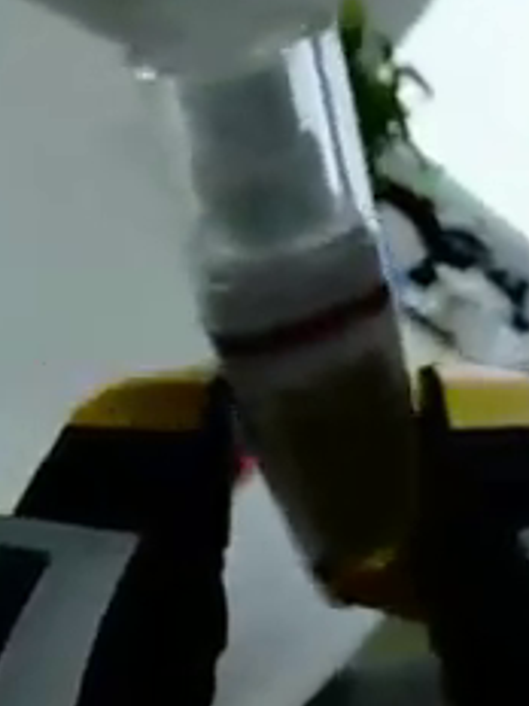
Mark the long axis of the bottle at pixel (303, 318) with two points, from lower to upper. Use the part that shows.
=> (370, 588) and (242, 42)
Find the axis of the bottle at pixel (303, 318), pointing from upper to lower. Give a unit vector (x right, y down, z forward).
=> [0.22, 0.84, 0.49]
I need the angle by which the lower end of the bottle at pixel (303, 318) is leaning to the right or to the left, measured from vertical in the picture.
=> to the right by 13°
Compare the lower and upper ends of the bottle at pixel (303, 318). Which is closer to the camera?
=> the upper end
